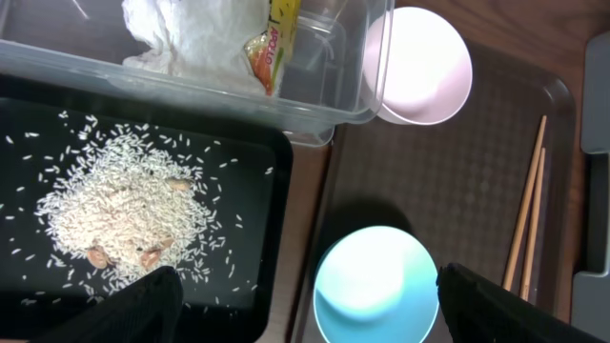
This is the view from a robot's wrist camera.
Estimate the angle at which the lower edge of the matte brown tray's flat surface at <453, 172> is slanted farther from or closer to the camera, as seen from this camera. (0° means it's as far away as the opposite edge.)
7° closer.
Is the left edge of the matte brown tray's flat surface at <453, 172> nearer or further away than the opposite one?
Nearer.
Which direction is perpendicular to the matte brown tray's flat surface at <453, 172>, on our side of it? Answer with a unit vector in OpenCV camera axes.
x=0.22, y=-0.09, z=-0.97
